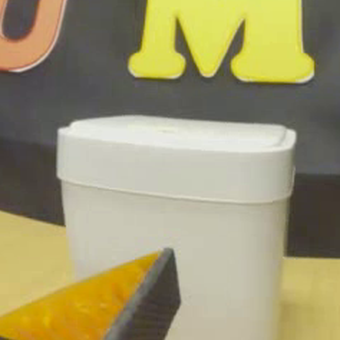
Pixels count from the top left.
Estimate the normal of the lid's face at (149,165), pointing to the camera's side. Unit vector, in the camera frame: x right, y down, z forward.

(-0.29, 0.23, -0.93)

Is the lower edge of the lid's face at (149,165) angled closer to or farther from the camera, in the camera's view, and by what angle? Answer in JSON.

{"direction": "farther", "degrees": 13}

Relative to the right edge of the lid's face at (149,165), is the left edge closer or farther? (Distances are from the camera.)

farther

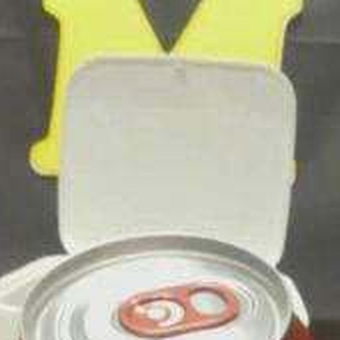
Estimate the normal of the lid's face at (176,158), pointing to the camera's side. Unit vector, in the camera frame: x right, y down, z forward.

(-0.11, 0.07, -0.99)

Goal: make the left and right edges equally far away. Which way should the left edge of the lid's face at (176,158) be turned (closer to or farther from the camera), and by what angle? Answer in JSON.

{"turn": "closer", "degrees": 6}

